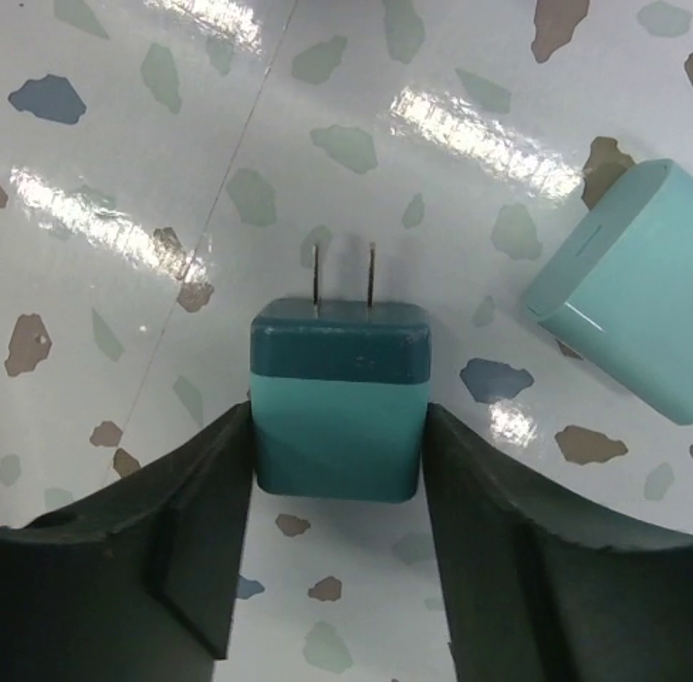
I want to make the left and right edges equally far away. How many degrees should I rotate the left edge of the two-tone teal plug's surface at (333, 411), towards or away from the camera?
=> Turn it towards the camera by 7°
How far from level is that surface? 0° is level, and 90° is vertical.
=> 4°
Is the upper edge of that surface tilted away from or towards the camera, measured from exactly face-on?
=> Towards the camera
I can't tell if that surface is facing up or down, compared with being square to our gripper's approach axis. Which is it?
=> Up
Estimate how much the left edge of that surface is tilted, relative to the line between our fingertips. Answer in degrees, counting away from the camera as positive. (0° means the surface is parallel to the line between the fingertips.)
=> 5
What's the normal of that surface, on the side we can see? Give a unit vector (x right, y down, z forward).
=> x=-0.08, y=0.32, z=-0.94
